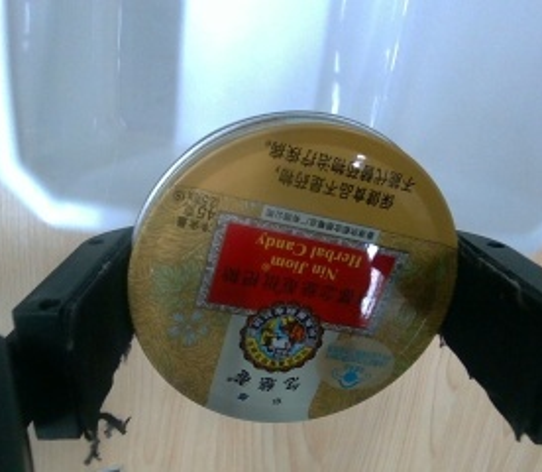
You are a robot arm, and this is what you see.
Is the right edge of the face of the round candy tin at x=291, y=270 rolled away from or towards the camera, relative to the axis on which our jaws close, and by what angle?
2° away
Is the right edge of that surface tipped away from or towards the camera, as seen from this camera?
Away
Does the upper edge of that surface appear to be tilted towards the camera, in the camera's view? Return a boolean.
True
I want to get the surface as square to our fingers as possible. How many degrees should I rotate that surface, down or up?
0°
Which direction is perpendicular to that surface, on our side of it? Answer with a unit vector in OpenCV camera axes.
[0.11, 0.31, -0.94]
